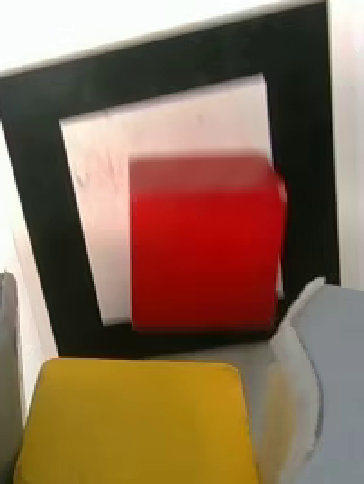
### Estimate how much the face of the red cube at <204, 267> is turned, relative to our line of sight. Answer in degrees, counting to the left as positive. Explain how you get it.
Normal (right, down, forward): x=0.01, y=0.34, z=-0.94
Result: -2

